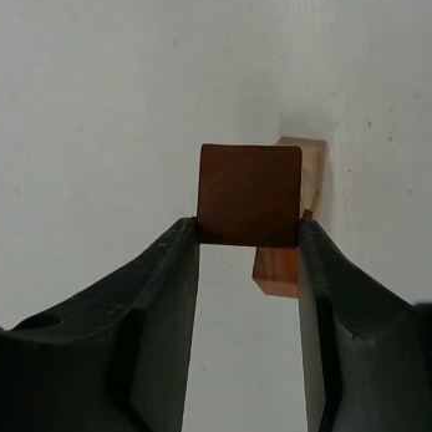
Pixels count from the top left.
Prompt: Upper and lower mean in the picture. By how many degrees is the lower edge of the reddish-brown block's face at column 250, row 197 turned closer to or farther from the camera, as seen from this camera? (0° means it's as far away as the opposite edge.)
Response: farther from the camera by 1°

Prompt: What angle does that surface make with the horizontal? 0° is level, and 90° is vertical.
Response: 21°

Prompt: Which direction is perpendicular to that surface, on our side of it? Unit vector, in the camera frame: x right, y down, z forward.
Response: [-0.18, 0.05, -0.98]

